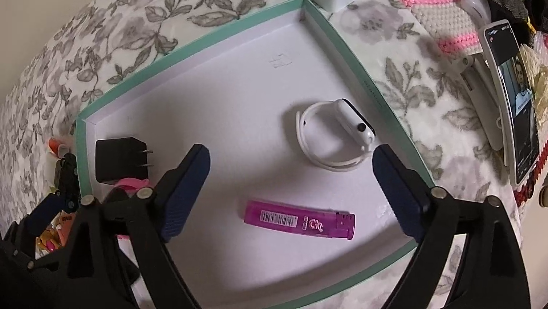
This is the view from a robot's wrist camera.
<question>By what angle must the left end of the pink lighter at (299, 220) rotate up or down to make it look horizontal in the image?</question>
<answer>Turn it down by 8 degrees.</answer>
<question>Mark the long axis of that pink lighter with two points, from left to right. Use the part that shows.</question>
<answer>(244, 210) and (355, 225)</answer>
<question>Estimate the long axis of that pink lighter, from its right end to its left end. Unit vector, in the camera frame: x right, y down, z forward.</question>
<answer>x=-0.97, y=-0.15, z=0.18</answer>
